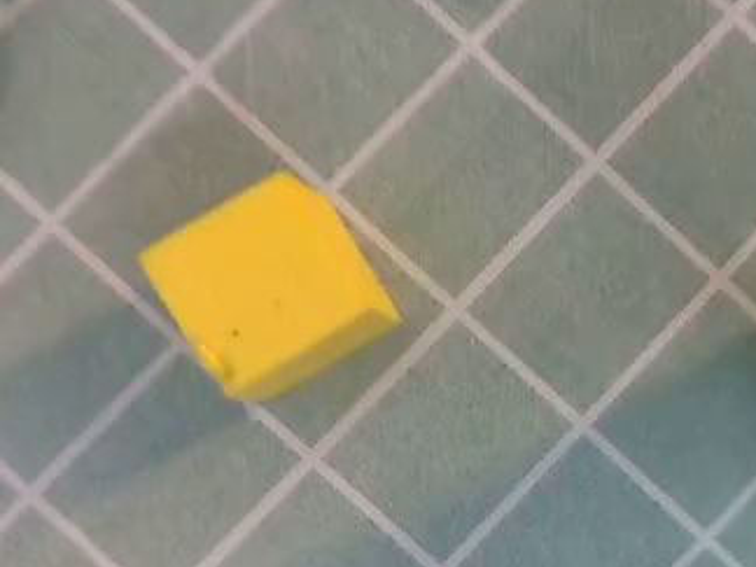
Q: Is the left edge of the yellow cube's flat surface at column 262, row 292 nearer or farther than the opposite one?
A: Farther
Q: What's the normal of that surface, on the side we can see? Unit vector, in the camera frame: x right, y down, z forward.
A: [-0.21, -0.12, -0.97]
